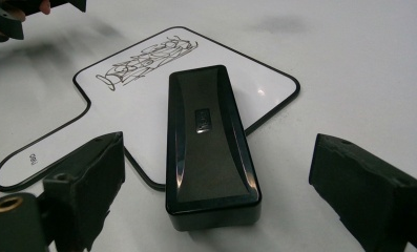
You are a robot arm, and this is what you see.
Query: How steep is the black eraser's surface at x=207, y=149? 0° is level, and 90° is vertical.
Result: 1 degree.
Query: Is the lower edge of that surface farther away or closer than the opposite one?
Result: Closer.
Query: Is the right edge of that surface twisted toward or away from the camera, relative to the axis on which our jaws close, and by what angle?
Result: 9 degrees toward.
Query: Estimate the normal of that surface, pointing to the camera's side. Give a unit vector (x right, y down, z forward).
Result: x=-0.11, y=-0.66, z=-0.74
